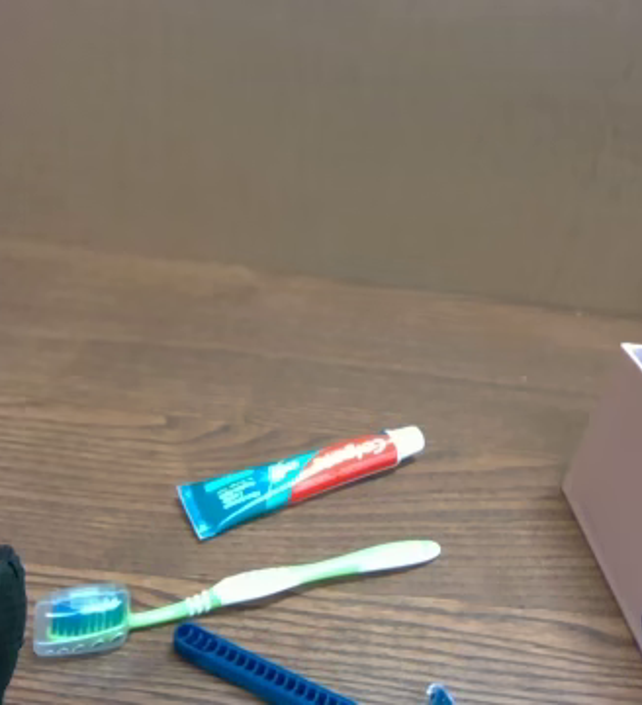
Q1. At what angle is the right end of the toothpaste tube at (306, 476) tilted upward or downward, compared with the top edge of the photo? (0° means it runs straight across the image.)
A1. 18° up

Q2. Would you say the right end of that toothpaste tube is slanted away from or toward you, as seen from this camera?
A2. away

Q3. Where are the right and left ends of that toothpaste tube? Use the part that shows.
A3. (423, 438) and (184, 515)

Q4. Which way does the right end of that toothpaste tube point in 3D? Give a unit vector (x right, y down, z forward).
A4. [0.88, -0.20, 0.43]

